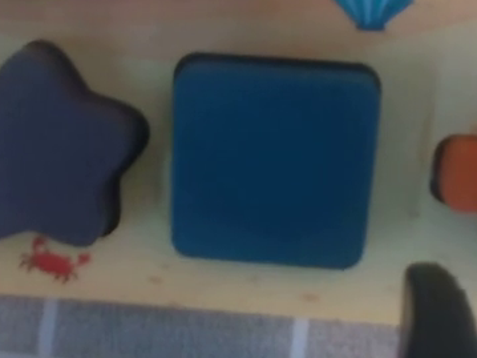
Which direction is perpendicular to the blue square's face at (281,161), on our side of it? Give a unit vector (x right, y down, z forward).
x=-0.10, y=0.27, z=-0.96
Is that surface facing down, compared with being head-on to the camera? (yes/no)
Yes
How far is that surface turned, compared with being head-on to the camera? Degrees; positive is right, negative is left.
-3
